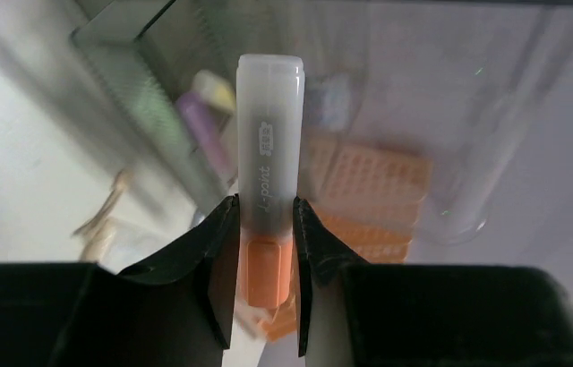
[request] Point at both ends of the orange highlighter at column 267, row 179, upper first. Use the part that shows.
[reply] column 270, row 55 and column 263, row 308
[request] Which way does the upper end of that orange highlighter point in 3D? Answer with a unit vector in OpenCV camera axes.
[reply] x=0.05, y=-0.90, z=-0.44
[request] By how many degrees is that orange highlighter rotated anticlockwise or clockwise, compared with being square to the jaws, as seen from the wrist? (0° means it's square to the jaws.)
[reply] 3 deg clockwise
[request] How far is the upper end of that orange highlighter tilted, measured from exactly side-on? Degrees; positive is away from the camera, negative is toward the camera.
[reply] -29
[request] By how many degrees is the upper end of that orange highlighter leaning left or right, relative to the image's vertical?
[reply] 2 deg right
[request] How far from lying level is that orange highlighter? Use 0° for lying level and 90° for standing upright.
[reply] 0 deg
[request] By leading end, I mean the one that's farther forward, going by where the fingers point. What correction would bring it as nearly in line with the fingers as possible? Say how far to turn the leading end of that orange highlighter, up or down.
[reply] turn it 63 deg down
